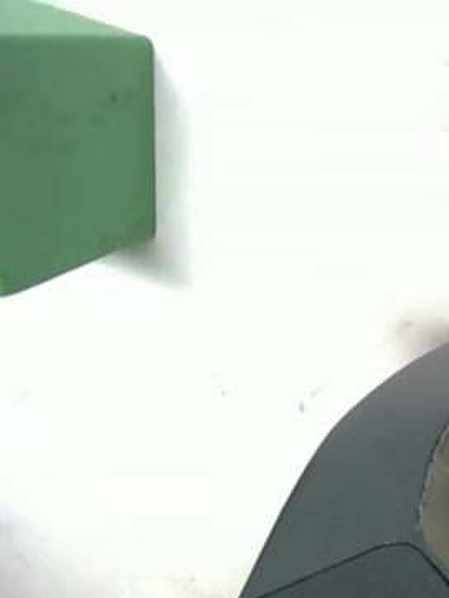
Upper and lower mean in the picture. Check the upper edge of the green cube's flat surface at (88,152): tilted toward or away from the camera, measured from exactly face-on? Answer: Toward.
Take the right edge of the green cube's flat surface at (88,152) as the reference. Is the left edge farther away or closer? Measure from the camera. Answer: Closer.
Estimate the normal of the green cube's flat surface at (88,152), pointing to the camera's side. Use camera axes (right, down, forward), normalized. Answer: x=0.85, y=0.27, z=-0.45
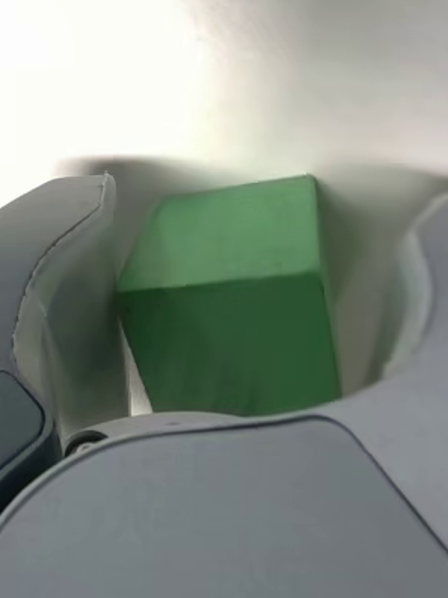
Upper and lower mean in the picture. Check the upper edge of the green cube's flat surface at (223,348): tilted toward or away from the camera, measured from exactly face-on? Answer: Toward.
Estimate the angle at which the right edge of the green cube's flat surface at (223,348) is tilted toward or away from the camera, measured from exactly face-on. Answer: 7 deg toward.
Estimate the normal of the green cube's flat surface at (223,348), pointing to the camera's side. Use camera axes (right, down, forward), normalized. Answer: x=-0.11, y=0.45, z=-0.89
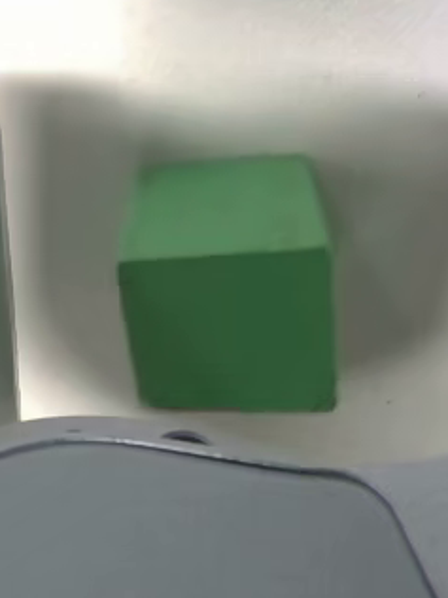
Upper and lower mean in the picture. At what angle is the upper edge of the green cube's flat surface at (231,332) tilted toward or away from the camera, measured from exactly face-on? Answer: 37 deg toward.
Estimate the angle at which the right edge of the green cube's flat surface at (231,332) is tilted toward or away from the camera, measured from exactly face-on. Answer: 0 deg.
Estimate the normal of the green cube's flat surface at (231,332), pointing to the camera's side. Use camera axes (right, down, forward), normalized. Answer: x=0.00, y=0.57, z=-0.82
